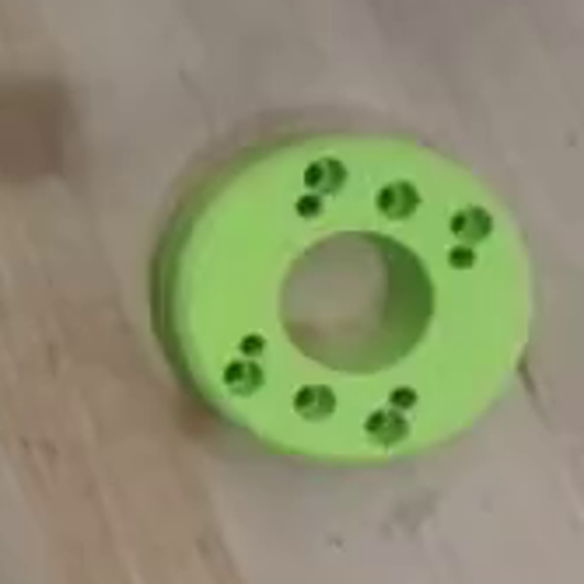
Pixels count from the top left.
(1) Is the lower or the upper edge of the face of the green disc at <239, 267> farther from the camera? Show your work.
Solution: Normal (right, down, forward): [0.42, 0.15, -0.90]
Result: lower
